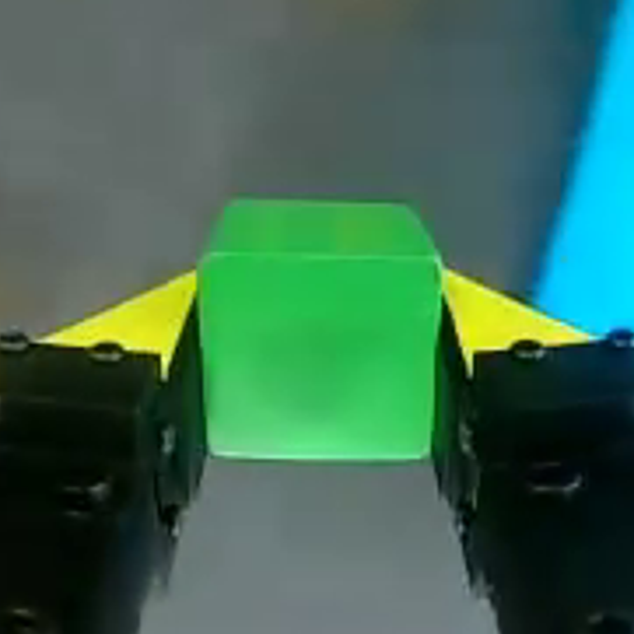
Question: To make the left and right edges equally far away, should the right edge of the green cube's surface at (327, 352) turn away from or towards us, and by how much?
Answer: 0°

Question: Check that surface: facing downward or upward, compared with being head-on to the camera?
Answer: downward

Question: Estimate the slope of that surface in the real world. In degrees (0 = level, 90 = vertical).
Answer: 7°

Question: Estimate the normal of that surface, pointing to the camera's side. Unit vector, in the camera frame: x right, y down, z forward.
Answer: (-0.02, 0.31, -0.95)

